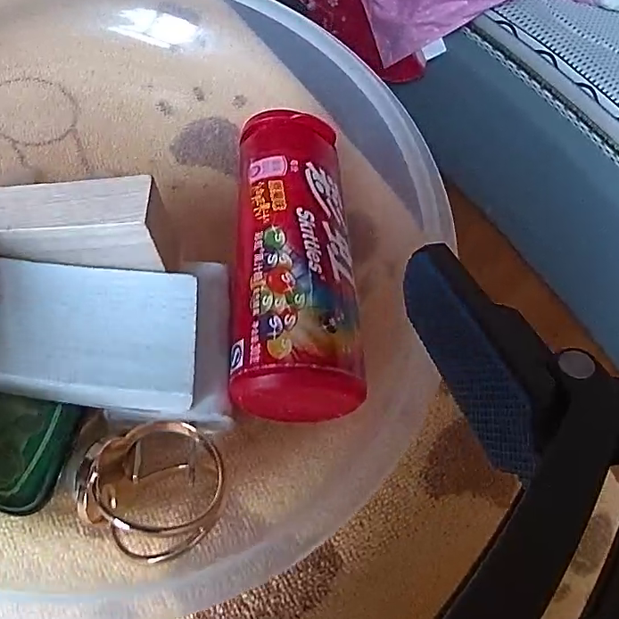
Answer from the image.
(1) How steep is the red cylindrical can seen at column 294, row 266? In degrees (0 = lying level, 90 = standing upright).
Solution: 3°
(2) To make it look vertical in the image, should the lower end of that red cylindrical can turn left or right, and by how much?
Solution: turn it left by 2°
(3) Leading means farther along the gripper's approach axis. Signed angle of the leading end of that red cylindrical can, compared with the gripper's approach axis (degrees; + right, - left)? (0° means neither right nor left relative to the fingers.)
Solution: 6
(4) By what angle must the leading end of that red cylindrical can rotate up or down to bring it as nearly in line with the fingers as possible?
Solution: turn it down by 24°
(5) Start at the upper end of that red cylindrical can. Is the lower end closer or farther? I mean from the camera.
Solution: closer
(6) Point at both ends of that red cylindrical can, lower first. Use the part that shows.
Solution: column 295, row 422 and column 286, row 109
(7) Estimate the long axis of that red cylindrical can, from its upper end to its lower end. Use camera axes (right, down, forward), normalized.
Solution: (0.05, 0.88, -0.47)
